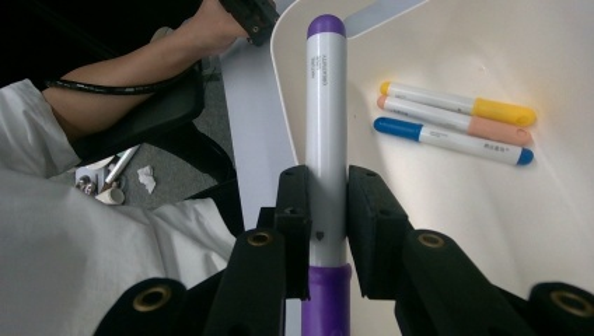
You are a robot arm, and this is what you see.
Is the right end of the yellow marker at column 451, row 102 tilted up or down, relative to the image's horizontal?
Down.
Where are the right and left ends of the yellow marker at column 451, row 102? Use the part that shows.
column 535, row 118 and column 380, row 88
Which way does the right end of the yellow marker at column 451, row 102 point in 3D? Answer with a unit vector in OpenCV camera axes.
x=0.83, y=0.31, z=-0.47
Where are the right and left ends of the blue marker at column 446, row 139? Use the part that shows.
column 532, row 159 and column 374, row 122
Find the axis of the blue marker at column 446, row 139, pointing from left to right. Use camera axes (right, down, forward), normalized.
x=0.84, y=0.29, z=-0.45
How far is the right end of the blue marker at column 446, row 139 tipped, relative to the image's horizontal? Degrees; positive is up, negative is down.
-13
